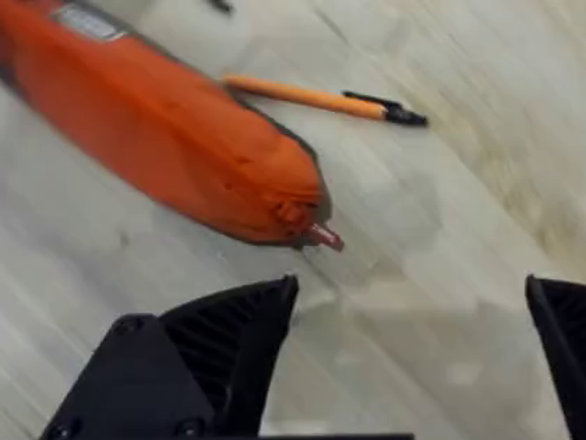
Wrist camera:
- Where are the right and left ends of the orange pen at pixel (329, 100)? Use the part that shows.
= (428, 119) and (223, 80)
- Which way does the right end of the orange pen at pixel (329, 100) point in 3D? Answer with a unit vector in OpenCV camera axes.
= x=0.98, y=0.16, z=-0.10
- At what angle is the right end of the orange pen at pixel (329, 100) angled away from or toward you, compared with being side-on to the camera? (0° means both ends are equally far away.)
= Toward me by 4°.
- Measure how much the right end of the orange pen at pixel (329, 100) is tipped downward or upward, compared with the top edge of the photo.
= Downward by 11°.
